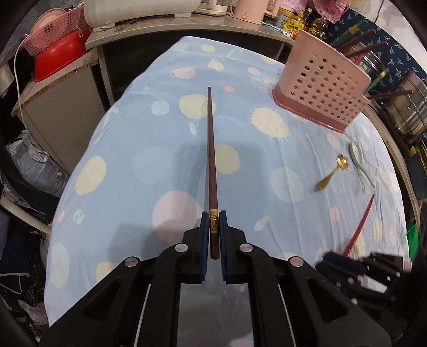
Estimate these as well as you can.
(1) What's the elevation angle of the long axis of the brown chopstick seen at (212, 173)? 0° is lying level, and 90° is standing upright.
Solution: 7 deg
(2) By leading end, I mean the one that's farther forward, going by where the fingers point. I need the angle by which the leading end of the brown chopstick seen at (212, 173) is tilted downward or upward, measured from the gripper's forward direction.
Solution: 40 deg up
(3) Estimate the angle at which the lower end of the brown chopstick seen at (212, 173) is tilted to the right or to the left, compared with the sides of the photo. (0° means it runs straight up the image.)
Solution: 2 deg right
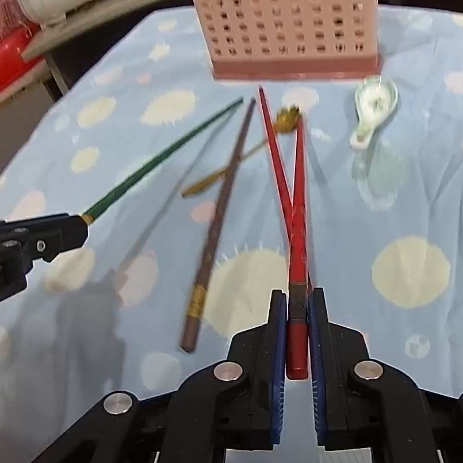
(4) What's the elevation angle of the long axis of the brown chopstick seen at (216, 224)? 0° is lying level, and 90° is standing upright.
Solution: 1 deg
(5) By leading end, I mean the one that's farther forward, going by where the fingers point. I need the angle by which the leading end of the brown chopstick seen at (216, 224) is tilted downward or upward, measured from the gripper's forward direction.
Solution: 35 deg up
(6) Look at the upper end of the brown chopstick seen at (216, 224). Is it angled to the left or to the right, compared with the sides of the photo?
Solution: right
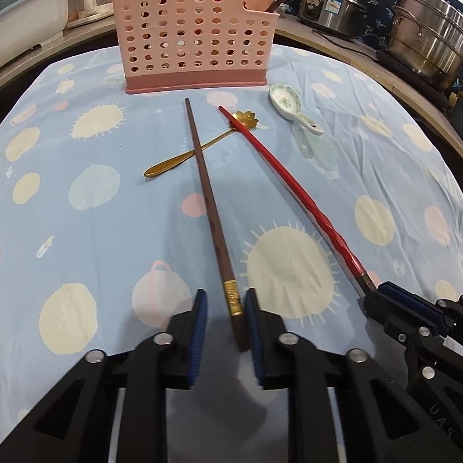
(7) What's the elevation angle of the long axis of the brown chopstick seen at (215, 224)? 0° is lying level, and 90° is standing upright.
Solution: 1 deg
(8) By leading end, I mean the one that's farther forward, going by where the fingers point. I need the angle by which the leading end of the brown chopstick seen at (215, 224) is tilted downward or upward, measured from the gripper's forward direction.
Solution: 48 deg up
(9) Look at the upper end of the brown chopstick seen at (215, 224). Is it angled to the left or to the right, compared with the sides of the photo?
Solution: left
